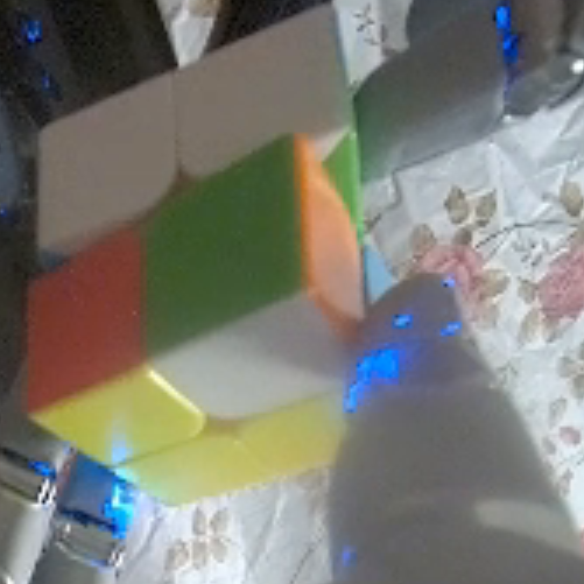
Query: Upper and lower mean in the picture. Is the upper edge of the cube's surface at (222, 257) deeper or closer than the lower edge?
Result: deeper
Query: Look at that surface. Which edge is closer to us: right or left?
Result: right
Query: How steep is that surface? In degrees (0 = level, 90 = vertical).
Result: 37°
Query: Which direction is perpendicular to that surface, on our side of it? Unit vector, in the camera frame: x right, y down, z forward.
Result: x=-0.35, y=-0.50, z=-0.79
